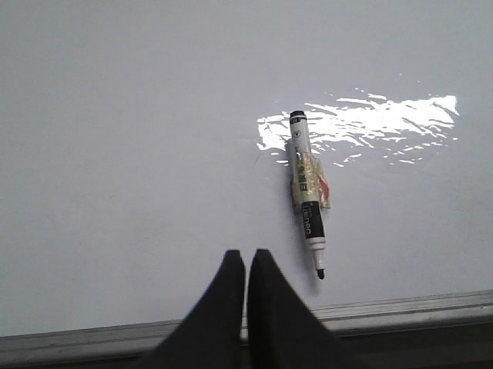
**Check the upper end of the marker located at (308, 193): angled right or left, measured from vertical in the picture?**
left

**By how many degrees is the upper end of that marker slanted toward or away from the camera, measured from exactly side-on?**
away from the camera by 13°

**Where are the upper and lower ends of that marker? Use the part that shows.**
(295, 111) and (322, 278)

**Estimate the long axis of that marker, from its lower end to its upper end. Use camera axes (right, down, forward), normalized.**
(-0.10, -0.96, 0.25)

